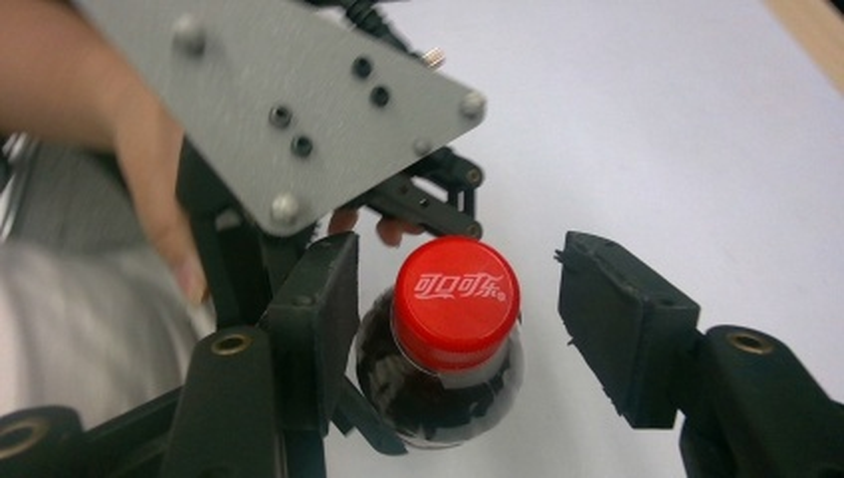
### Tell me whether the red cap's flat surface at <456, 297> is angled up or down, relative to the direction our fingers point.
Up.

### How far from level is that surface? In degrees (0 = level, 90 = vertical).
5°.

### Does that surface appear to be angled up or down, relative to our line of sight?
Up.

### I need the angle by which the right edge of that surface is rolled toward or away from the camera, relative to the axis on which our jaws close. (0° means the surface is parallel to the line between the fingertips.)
Away from the camera by 2°.

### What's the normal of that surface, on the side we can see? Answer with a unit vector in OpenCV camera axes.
x=0.05, y=-0.37, z=-0.93

